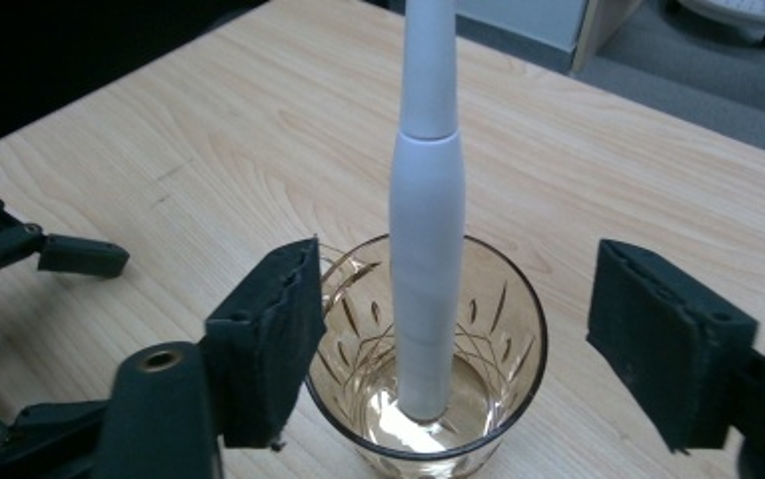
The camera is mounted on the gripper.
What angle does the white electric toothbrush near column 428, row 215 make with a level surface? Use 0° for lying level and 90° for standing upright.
75 deg.
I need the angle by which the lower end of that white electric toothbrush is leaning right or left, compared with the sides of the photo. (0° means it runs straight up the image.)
Left by 1 deg.
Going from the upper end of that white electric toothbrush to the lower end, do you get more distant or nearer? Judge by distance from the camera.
More distant.
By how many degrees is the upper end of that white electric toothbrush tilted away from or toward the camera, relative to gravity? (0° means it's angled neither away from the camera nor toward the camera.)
Away from the camera by 15 deg.
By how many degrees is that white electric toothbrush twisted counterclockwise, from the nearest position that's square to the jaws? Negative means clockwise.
0
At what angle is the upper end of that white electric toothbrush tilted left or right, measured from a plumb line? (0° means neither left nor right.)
Right by 2 deg.
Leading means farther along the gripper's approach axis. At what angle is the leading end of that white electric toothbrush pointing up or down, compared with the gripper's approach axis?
Down by 69 deg.
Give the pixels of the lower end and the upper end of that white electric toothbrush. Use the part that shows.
column 424, row 420 and column 432, row 0
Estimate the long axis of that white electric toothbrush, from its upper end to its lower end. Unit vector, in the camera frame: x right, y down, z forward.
x=0.05, y=0.78, z=0.62
